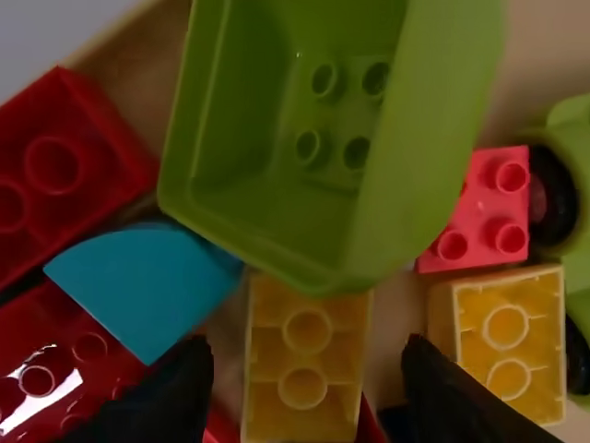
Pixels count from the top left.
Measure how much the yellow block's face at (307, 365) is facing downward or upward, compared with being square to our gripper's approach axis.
20 deg up

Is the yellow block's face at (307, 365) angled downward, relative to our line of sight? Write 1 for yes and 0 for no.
1

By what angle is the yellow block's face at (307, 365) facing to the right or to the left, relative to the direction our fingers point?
2 deg right

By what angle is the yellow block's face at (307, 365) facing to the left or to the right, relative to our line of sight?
3 deg right

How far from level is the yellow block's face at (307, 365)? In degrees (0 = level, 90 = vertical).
3 deg

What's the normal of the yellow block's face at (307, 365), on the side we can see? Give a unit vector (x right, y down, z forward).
x=0.01, y=0.09, z=-1.00

